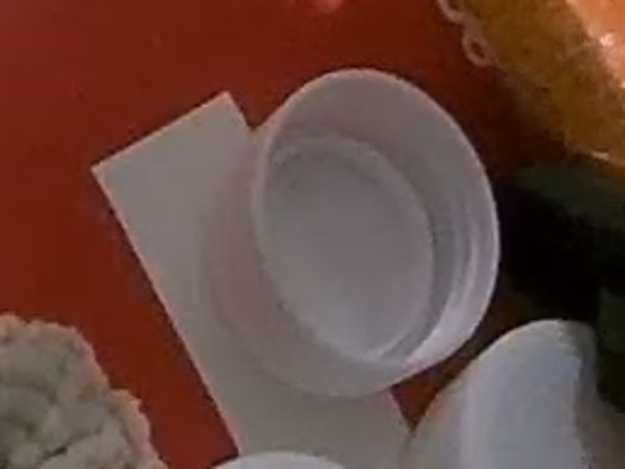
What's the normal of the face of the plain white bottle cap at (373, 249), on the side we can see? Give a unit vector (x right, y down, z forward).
(0.49, -0.30, -0.82)

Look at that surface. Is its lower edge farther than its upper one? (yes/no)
no

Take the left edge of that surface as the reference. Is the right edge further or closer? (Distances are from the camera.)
further

